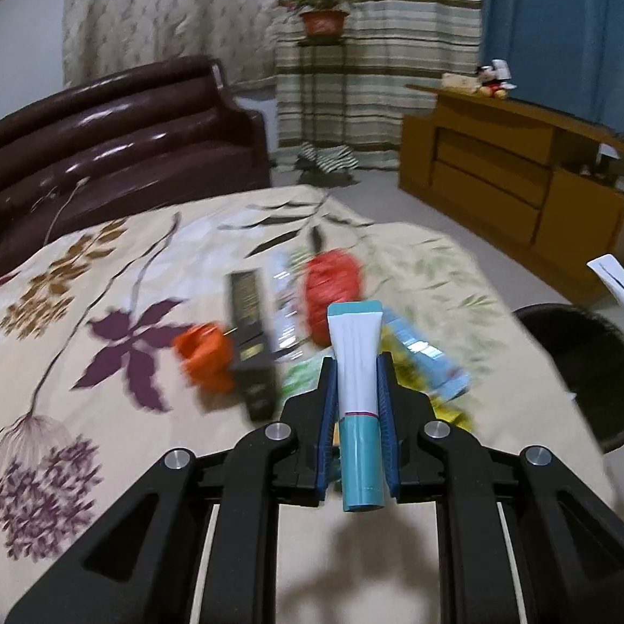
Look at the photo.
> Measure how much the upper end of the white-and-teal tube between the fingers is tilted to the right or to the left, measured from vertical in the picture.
Left by 4°
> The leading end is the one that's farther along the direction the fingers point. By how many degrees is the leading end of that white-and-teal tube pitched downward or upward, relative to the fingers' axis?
Up by 27°
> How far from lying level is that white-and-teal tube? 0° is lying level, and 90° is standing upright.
4°
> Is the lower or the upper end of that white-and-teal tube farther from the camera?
Upper
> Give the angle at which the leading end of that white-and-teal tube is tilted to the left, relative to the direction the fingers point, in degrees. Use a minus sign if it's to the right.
3
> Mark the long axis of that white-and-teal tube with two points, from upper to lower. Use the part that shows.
column 352, row 302 and column 365, row 510
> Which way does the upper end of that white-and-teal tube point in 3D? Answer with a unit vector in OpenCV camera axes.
(0.04, -0.73, 0.69)
